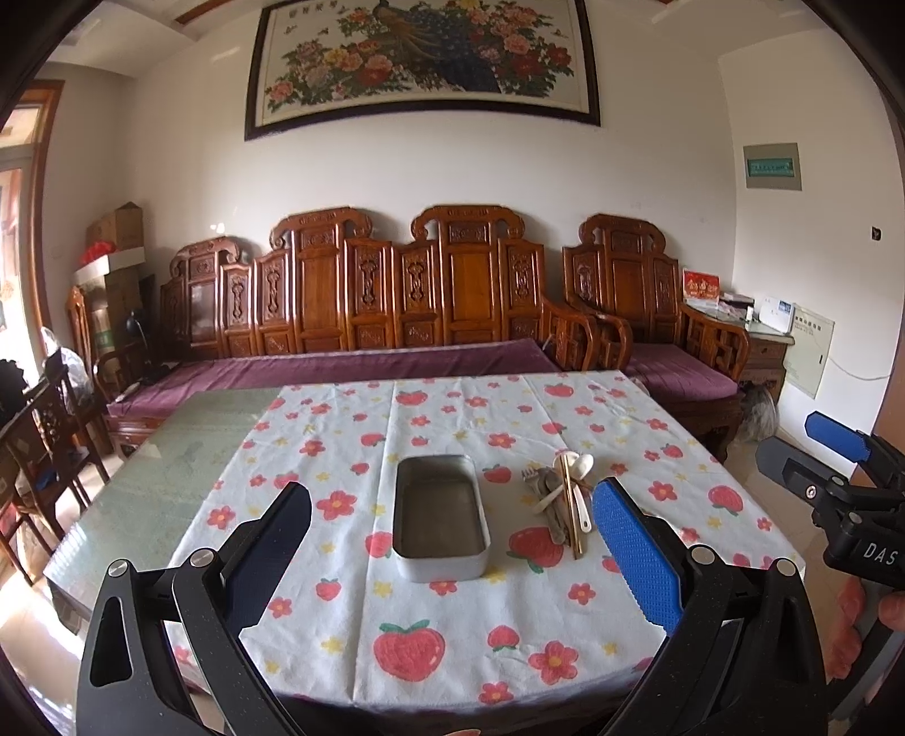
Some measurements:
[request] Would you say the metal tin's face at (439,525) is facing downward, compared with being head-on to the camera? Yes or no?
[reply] no
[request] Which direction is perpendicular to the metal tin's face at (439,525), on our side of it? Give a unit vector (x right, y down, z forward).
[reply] x=-0.01, y=-0.92, z=-0.39
